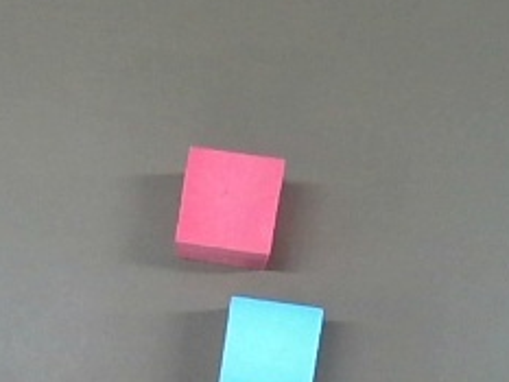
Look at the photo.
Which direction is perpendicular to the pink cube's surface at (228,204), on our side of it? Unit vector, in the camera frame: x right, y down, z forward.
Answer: (0.06, -0.22, -0.97)
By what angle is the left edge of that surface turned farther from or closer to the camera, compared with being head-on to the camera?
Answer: Closer by 2°
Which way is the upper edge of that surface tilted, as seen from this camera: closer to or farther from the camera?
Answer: Farther
